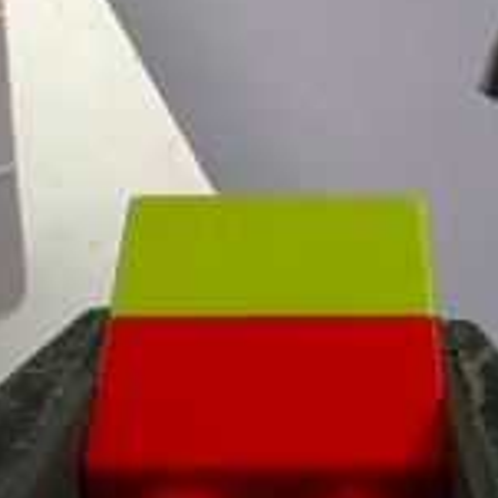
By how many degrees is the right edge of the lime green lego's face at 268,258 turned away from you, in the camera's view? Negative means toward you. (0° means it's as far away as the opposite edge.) -3
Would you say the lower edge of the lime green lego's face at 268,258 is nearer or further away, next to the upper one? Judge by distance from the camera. nearer
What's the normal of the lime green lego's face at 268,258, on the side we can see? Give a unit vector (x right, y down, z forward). x=-0.04, y=-0.76, z=-0.65
